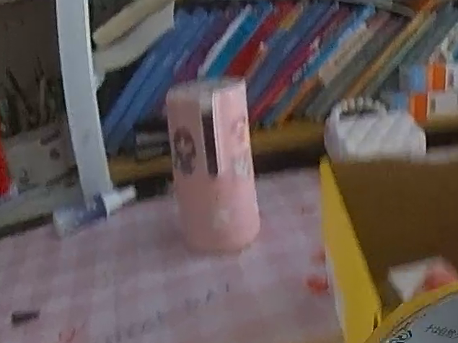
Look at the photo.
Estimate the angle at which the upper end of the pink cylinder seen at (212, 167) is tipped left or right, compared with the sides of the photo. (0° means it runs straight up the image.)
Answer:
7° left
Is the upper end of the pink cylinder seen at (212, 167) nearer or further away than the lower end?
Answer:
nearer
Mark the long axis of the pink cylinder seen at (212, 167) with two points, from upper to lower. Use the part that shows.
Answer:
(205, 80) and (225, 253)
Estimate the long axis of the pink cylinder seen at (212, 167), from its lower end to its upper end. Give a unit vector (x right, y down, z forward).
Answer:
x=-0.13, y=-0.93, z=-0.34
